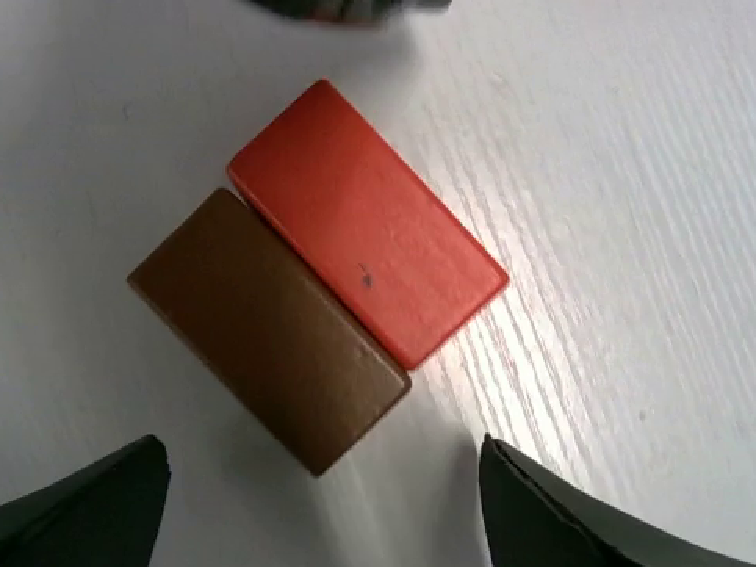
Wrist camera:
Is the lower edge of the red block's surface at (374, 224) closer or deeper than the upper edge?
closer
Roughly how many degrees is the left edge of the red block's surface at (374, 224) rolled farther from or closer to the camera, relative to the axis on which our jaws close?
1° farther
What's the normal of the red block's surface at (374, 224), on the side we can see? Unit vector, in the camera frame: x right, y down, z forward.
[0.03, -0.15, -0.99]
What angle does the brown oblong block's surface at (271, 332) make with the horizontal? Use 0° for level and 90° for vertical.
1°
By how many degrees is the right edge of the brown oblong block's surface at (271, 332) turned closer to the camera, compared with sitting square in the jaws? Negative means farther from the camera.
1
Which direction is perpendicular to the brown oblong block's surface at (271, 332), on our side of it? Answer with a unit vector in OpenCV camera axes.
[0.03, -0.15, -0.99]
